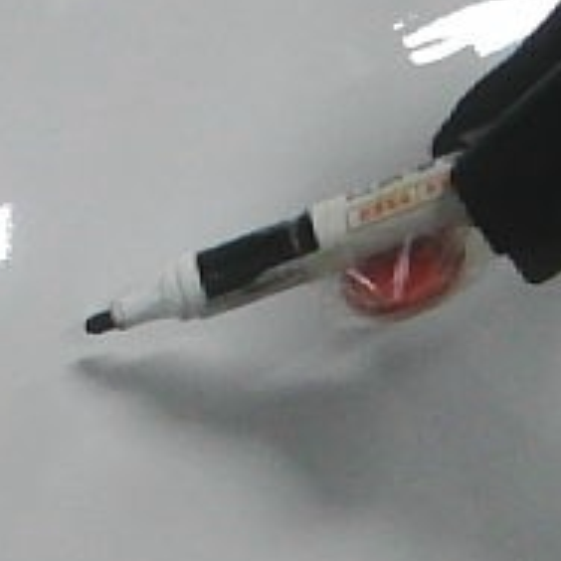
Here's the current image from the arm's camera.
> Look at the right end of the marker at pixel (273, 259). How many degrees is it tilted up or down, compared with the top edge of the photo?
up by 20 deg
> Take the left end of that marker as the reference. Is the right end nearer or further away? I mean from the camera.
nearer
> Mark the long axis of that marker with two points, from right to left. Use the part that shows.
(461, 188) and (86, 328)
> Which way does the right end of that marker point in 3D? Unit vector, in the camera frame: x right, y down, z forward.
x=0.92, y=-0.34, z=-0.19
